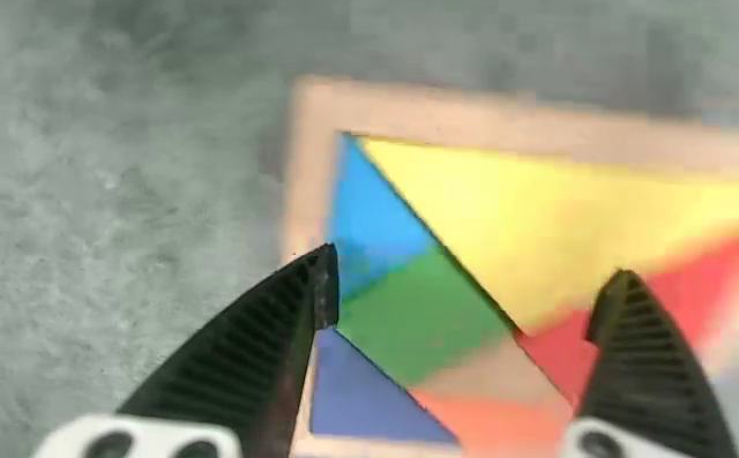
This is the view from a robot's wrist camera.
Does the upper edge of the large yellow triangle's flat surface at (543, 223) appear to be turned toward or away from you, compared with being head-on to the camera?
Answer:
toward
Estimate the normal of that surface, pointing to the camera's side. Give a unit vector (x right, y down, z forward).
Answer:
(-0.02, 0.51, -0.86)
